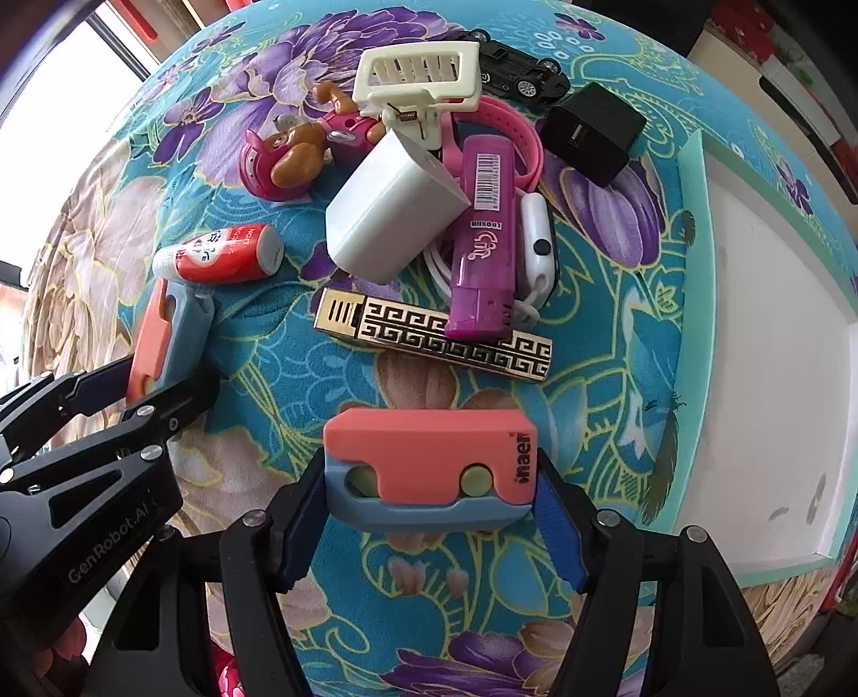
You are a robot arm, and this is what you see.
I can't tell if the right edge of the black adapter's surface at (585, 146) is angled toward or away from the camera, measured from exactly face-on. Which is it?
toward
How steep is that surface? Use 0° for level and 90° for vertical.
87 degrees
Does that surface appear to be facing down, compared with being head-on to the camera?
yes
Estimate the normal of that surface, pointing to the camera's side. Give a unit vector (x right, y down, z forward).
[-0.62, 0.77, -0.16]
